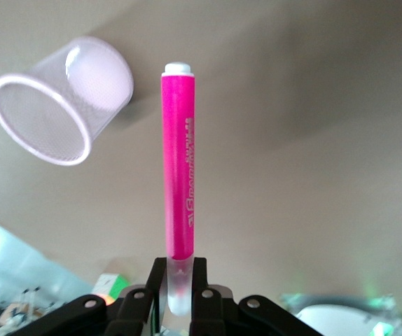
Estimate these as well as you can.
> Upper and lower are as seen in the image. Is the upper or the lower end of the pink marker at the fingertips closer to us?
the upper end
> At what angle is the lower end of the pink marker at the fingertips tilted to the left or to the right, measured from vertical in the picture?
to the right by 1 deg
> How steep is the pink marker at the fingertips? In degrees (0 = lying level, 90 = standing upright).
26 deg
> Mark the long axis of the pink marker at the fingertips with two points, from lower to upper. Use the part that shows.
[181, 315] and [178, 62]
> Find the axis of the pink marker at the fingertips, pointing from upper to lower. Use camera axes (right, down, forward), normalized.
x=-0.02, y=0.95, z=0.32
